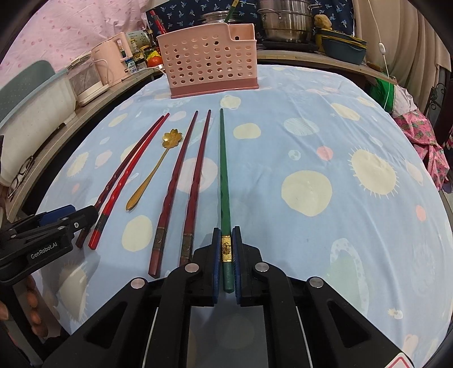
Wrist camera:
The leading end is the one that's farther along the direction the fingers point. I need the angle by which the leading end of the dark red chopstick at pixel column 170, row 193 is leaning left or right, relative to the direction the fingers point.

Right by 1 deg.

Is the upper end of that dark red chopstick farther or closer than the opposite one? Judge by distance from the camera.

Farther.

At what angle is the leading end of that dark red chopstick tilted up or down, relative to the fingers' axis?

Up by 37 deg.

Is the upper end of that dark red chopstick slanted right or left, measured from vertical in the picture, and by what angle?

Right by 15 deg.

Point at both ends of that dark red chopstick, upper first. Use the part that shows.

column 197, row 111 and column 153, row 277

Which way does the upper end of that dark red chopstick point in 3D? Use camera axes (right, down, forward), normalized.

(0.02, -0.76, 0.65)

